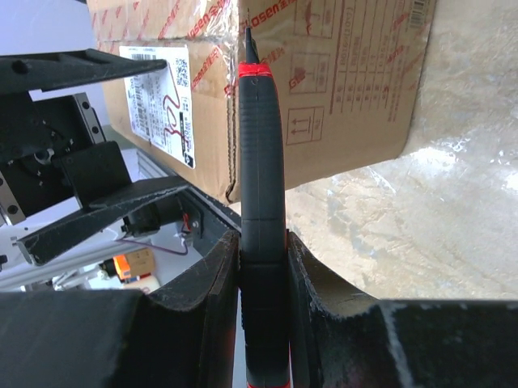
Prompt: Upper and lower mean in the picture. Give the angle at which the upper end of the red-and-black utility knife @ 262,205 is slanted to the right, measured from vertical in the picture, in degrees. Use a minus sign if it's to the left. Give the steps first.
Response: Ends: upper 257,27; lower 267,387
Result: -2

